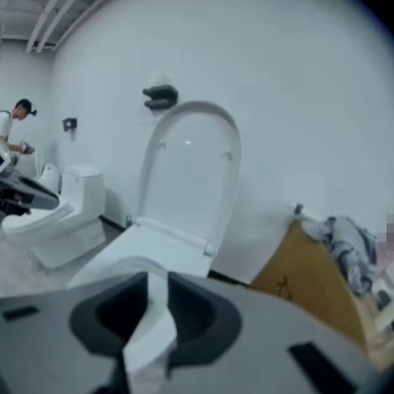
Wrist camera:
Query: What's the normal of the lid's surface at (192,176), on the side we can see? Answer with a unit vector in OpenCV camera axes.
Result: [-0.19, 0.11, -0.97]
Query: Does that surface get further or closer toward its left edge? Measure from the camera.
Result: further
